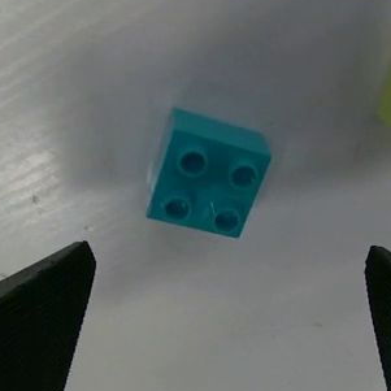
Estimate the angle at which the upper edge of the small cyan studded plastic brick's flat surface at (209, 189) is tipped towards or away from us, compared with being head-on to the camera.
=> towards by 26°
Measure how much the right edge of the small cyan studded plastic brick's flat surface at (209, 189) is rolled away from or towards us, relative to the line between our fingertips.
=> away by 7°
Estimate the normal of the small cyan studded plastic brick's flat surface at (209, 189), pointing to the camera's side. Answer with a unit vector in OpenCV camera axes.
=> [0.03, 0.45, -0.89]
